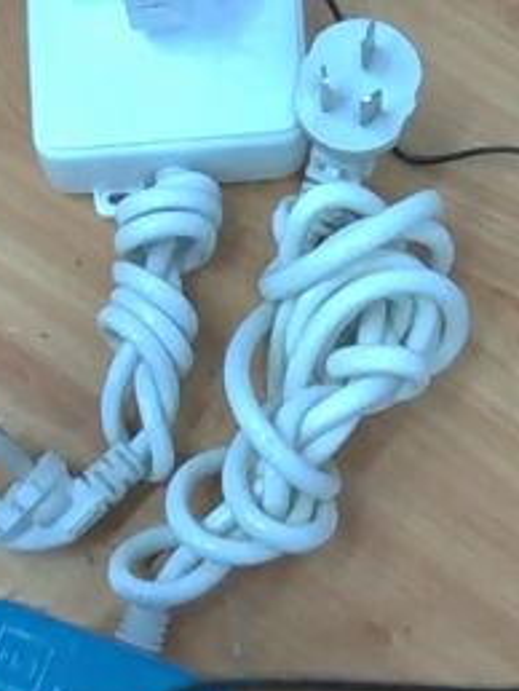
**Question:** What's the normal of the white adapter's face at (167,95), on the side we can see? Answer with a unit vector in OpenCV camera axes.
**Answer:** (-0.01, -0.25, -0.97)

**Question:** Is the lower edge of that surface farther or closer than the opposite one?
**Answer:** closer

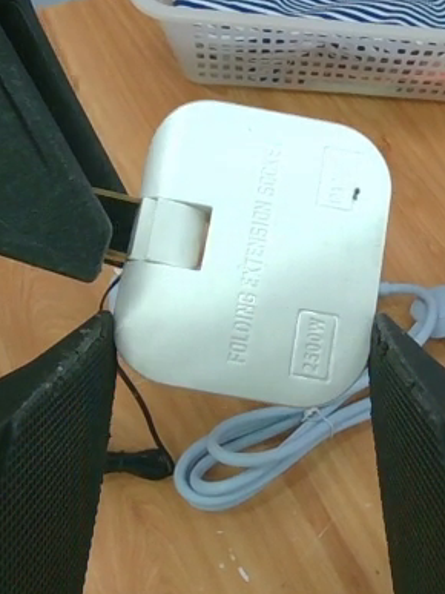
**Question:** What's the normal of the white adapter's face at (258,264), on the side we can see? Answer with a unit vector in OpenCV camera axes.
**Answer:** (0.00, -0.20, -0.98)

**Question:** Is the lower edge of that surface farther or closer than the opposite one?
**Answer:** closer

